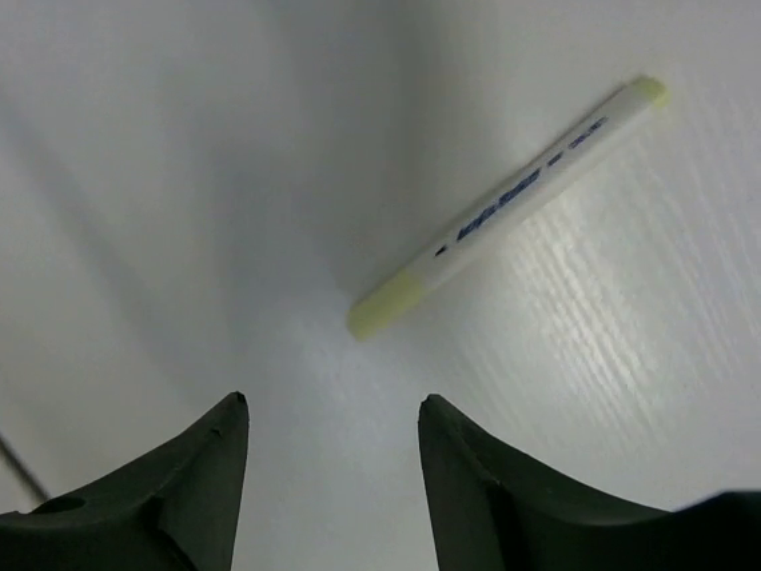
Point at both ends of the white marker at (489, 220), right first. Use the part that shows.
(660, 82) and (351, 332)

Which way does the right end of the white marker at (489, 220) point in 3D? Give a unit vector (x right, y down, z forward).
[0.74, -0.62, -0.26]

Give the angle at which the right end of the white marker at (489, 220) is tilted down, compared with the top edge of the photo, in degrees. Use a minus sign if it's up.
-39

